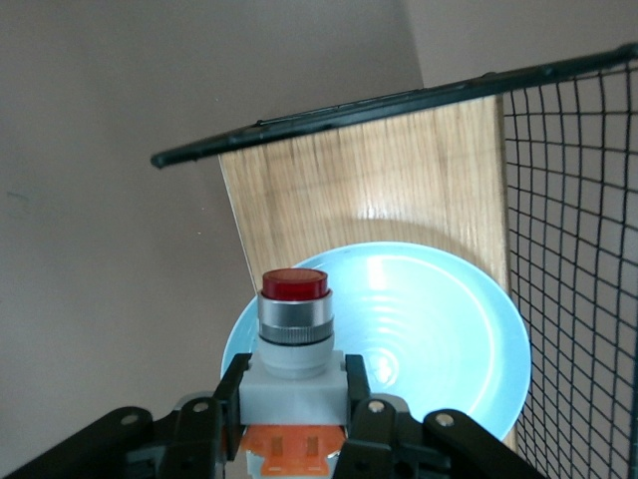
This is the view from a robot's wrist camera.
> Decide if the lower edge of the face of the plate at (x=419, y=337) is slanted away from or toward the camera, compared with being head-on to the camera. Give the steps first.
Normal (right, down, forward): (-0.03, 0.31, -0.95)
Result: away
